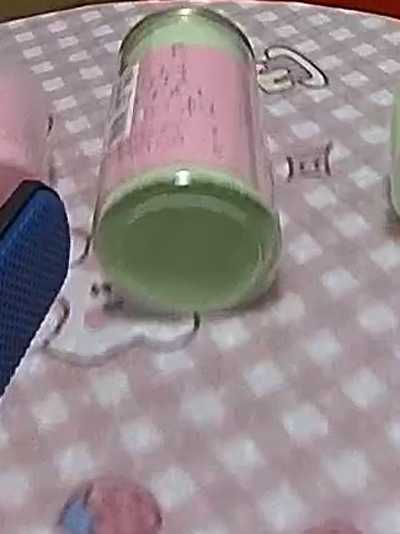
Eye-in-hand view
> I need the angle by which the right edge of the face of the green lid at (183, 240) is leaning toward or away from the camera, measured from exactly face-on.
0 deg.
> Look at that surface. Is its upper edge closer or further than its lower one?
Closer.
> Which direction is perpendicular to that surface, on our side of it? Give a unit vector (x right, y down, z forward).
x=0.02, y=0.66, z=-0.75
